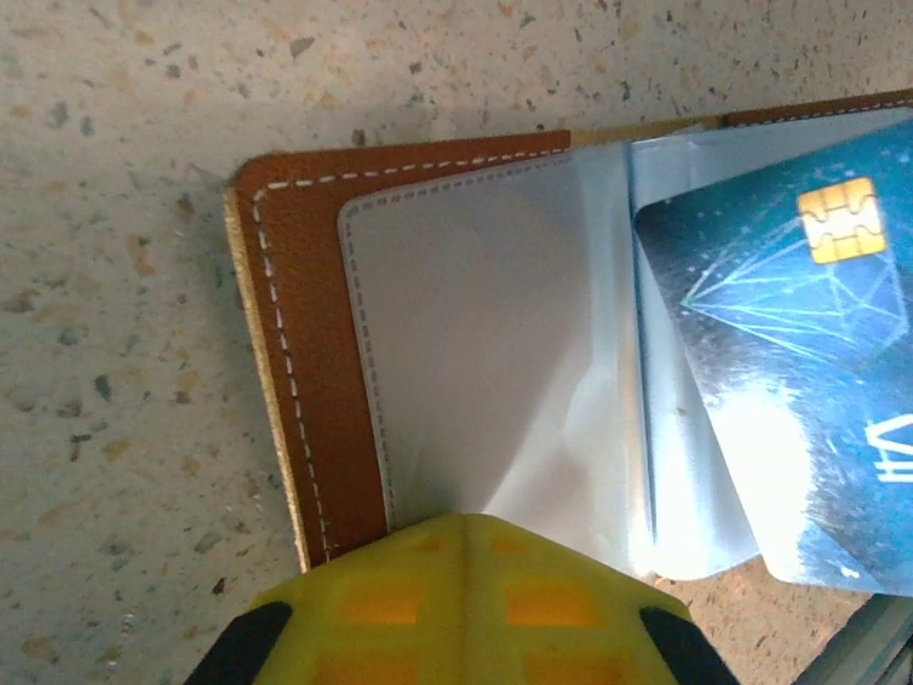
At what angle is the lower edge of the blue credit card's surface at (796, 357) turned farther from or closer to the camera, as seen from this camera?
21° farther
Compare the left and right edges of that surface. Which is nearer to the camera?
Right
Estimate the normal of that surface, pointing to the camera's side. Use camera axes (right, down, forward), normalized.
x=-0.63, y=0.33, z=-0.70
